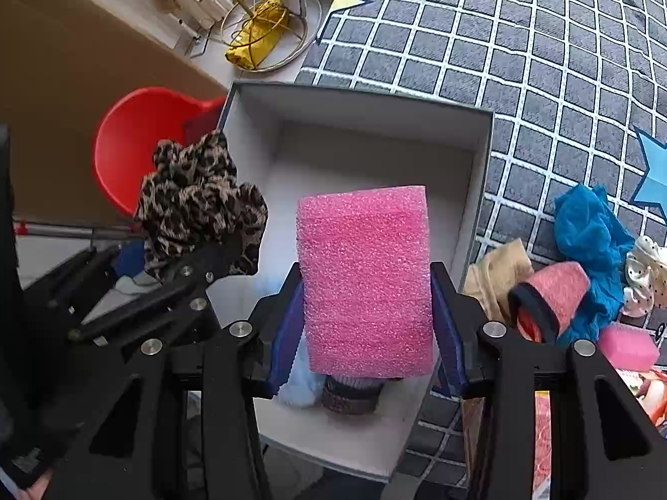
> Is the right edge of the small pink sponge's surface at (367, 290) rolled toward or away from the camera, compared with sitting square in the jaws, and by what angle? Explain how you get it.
Normal (right, down, forward): x=-0.27, y=0.13, z=-0.95
Line between the fingertips: x=0.99, y=0.01, z=-0.11
Result: 10° toward.
